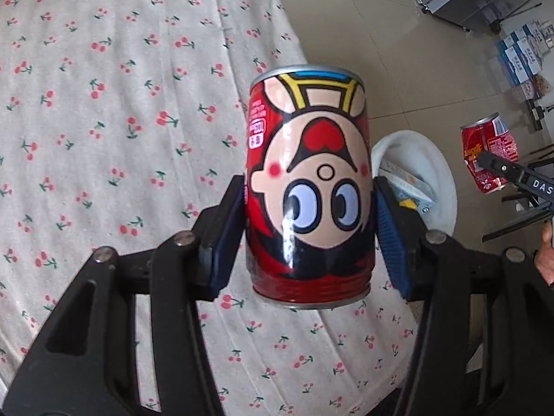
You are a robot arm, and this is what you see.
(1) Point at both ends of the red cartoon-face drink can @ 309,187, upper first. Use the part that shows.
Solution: 306,65 and 313,308
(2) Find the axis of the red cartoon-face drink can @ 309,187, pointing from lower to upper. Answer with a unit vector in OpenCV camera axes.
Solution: (-0.01, -1.00, -0.04)
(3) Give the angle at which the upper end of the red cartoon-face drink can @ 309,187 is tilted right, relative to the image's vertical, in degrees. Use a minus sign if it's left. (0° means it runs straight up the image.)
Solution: -2
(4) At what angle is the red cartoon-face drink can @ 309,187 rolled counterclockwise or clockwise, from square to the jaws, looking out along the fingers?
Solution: 2 degrees counterclockwise.
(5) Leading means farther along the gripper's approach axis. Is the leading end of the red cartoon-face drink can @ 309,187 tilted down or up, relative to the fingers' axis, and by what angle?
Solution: 58 degrees up.
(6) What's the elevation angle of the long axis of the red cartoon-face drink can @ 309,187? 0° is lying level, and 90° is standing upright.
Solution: 7 degrees.
